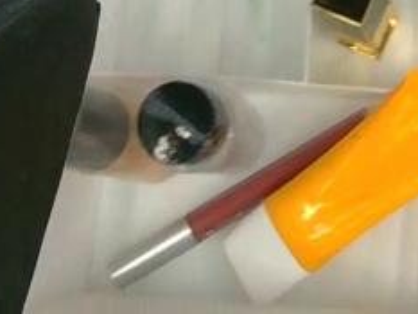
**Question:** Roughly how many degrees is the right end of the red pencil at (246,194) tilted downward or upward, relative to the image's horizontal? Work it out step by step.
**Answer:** Ends: right (368,114); left (111,281)
Result: Up by 33°.

